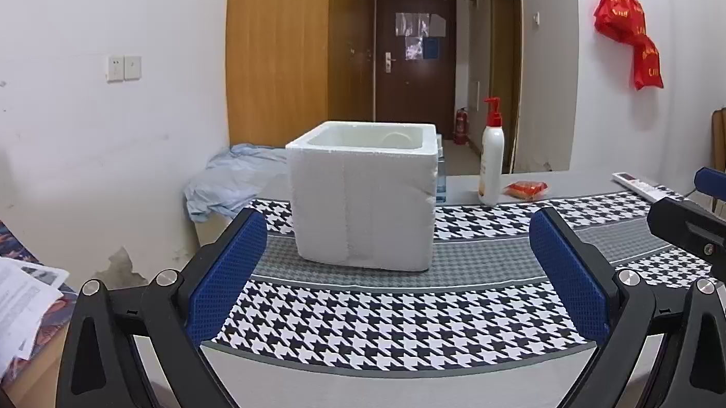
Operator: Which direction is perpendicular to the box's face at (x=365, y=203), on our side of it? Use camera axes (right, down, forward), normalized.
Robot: (-0.18, 0.42, -0.89)
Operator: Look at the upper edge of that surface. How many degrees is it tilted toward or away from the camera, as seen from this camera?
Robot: 25 deg toward
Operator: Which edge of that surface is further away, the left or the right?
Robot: left
